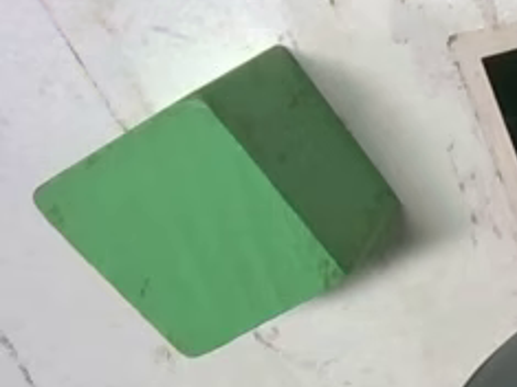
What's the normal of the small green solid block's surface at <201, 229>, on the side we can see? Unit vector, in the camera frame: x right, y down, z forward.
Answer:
x=-0.34, y=0.33, z=-0.88
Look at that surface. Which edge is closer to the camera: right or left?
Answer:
the right edge
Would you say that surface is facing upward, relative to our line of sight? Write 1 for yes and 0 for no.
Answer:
0
